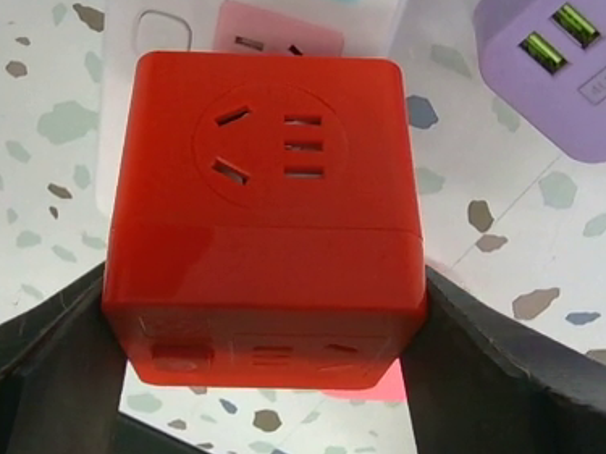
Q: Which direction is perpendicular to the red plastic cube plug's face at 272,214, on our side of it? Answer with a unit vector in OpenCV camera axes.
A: (0.07, -0.43, -0.90)
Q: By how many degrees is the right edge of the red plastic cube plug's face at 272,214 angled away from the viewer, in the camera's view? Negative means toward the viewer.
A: 2
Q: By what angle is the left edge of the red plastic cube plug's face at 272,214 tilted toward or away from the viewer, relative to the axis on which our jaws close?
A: 1 degree toward.
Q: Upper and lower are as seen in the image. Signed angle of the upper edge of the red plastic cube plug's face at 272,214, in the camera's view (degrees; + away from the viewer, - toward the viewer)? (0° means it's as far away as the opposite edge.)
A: 27
